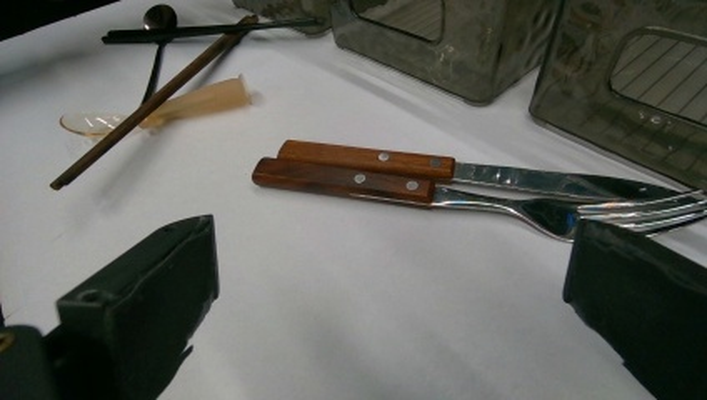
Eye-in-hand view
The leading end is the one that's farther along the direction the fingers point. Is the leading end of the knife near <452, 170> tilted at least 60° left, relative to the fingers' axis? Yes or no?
yes
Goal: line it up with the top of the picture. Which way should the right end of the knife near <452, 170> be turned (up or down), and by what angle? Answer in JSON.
{"turn": "up", "degrees": 7}
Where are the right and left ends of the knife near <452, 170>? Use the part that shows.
<676, 199> and <278, 147>
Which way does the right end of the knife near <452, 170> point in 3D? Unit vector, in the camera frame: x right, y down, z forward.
x=0.96, y=0.15, z=-0.23
